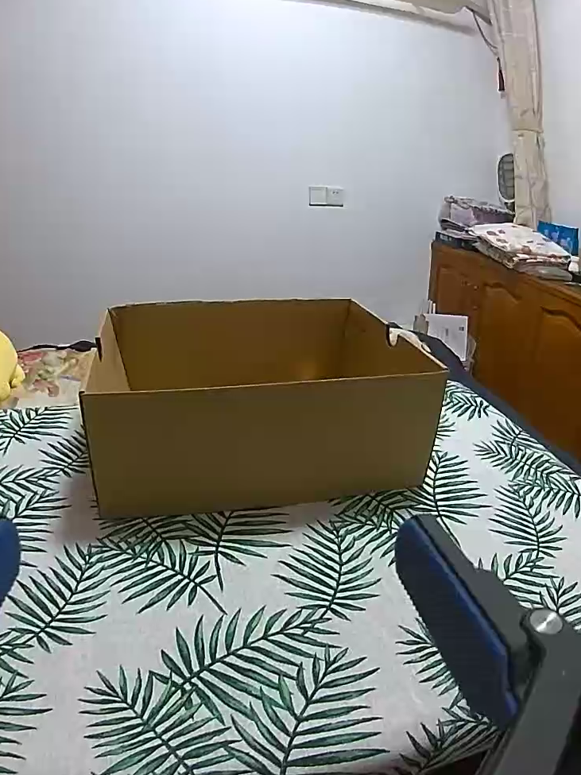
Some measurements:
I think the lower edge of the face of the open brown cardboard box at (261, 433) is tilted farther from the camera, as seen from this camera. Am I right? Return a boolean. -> true
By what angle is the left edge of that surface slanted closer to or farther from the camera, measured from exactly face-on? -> 14 deg closer
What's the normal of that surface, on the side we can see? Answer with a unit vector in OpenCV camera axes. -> (0.26, 0.46, -0.85)
